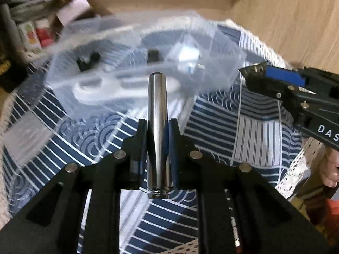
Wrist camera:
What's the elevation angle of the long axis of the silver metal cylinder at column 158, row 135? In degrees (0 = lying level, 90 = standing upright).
8 deg
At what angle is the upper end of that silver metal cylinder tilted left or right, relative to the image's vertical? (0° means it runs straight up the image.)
1 deg left
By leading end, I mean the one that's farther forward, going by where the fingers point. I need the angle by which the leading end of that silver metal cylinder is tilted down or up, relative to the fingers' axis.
39 deg up
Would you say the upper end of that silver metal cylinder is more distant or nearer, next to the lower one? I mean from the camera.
more distant
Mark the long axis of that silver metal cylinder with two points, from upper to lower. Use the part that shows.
column 157, row 72 and column 159, row 198
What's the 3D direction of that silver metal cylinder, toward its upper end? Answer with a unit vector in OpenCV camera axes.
[-0.05, -0.94, 0.34]
